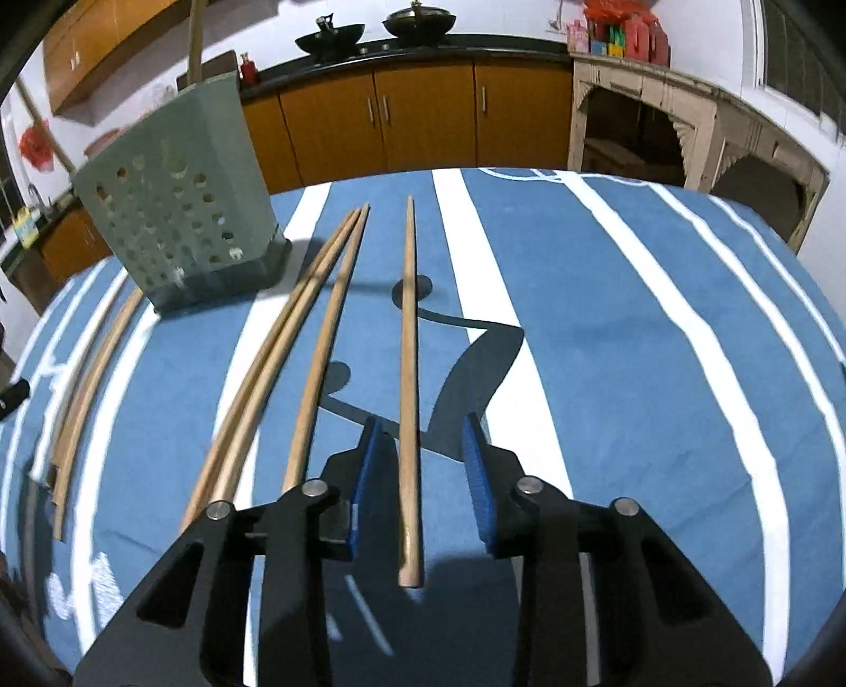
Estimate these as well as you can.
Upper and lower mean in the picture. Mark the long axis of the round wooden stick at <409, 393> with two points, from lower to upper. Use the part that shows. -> <411, 587> and <410, 196>
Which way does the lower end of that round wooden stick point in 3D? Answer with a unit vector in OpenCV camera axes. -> (0.02, 0.77, -0.63)
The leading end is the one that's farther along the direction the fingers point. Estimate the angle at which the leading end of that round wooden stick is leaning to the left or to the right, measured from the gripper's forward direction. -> To the left by 2 deg
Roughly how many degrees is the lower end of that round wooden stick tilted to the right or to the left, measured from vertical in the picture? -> 0 deg
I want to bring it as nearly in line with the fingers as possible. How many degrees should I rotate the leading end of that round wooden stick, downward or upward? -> Turn it downward by 36 deg
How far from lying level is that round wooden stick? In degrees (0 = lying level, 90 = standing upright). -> 0 deg
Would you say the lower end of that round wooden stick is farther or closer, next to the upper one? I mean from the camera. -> Closer
